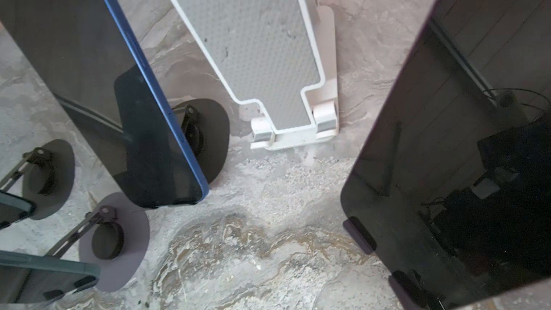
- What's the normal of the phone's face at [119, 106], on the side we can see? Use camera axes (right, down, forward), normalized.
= (-0.32, 0.40, -0.86)
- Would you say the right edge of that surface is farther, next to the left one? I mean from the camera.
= no
